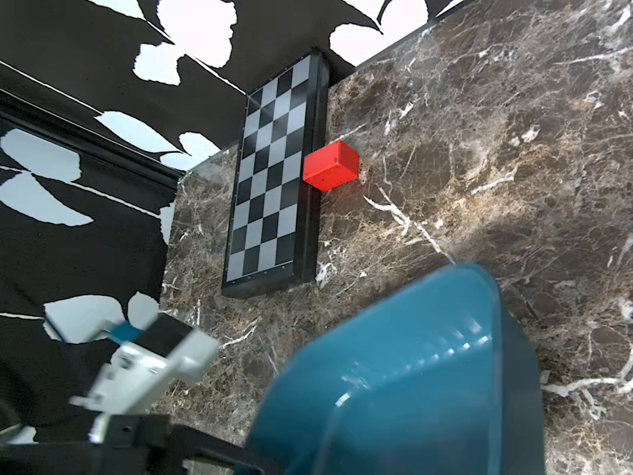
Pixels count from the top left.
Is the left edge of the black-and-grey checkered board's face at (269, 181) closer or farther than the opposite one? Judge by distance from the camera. Farther.
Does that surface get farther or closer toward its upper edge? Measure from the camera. Farther.
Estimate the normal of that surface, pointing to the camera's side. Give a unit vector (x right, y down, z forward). (-0.77, -0.31, -0.56)
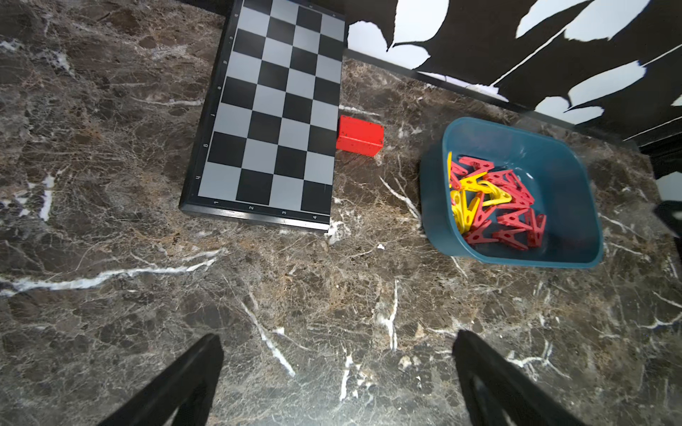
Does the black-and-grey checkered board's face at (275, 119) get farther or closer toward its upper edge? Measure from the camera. Farther.
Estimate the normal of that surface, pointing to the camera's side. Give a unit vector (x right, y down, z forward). (0.30, -0.23, -0.92)
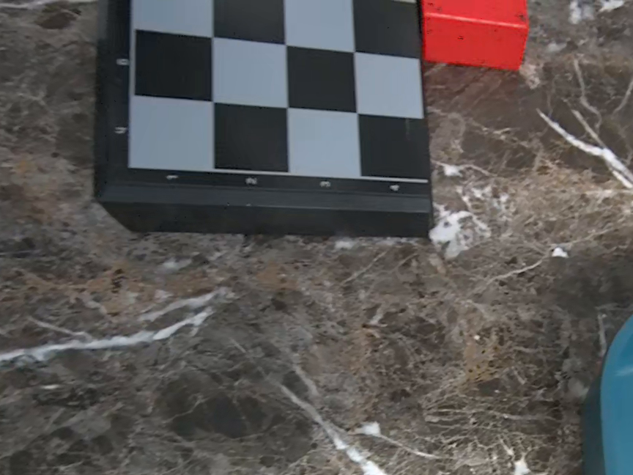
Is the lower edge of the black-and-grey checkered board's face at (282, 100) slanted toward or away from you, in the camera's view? Toward me.
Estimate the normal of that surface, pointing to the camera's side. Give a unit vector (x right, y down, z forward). (-0.15, -0.47, -0.87)
